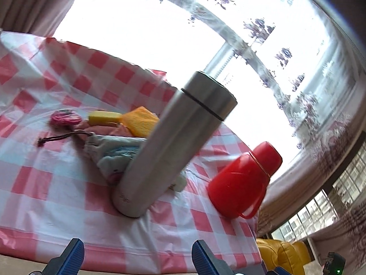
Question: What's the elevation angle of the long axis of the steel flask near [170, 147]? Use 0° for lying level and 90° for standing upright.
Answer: 89 degrees

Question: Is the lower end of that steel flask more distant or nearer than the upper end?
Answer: more distant

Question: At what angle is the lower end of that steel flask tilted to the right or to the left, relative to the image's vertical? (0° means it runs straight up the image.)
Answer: 36 degrees to the left

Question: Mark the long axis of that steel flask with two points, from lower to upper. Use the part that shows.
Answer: [122, 214] and [217, 81]

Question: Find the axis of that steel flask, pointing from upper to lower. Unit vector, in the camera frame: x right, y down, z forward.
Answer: [-0.57, 0.78, 0.26]

